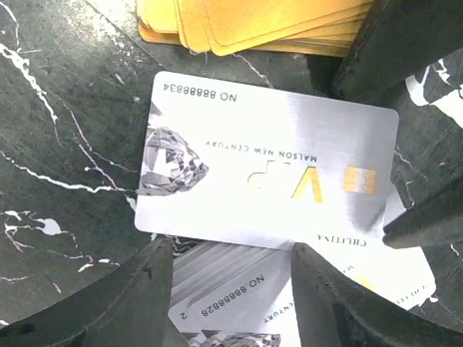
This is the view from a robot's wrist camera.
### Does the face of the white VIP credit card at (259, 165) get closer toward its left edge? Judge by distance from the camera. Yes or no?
yes

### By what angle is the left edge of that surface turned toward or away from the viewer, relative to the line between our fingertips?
toward the viewer by 6 deg

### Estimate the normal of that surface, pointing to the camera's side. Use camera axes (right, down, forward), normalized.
x=0.10, y=0.01, z=-1.00

